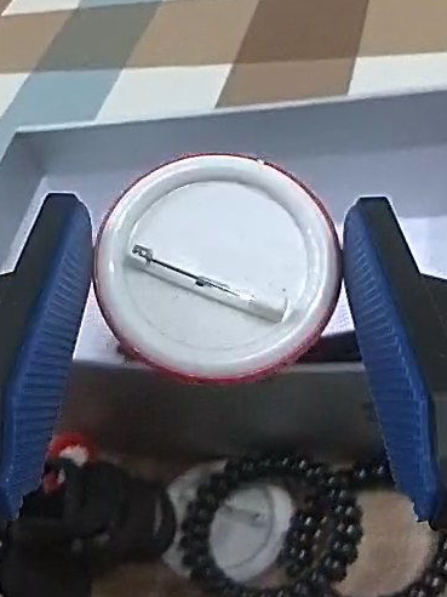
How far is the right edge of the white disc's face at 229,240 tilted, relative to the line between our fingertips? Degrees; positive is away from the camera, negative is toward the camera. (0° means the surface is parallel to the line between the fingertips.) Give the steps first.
Normal (right, down, forward): x=-0.07, y=-0.27, z=-0.96
Line between the fingertips: x=1.00, y=0.00, z=0.01
Result: -4
